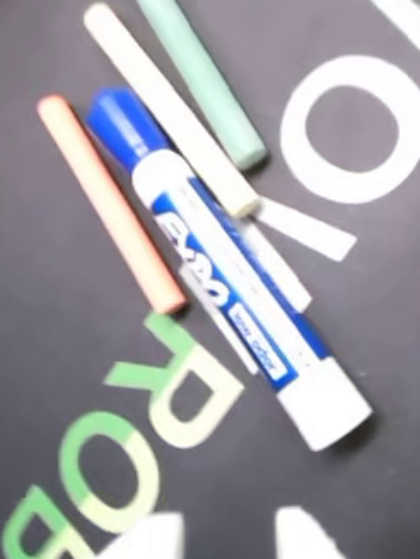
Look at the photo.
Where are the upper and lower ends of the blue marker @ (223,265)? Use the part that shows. (98,94) and (346,434)
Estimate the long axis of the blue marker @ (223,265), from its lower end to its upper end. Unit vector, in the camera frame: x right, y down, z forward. x=-0.56, y=-0.78, z=0.27
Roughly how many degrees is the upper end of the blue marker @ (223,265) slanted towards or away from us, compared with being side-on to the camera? away by 18°
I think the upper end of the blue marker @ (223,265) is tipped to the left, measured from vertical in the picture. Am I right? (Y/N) Y
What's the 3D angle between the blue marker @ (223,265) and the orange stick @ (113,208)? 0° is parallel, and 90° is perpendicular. 5°
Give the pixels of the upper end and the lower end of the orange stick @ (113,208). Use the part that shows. (46,97) and (174,311)
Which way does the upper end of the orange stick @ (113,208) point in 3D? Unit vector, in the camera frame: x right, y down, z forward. x=-0.51, y=-0.83, z=0.21
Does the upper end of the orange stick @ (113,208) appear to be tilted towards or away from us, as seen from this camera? away
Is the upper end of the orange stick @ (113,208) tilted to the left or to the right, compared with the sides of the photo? left
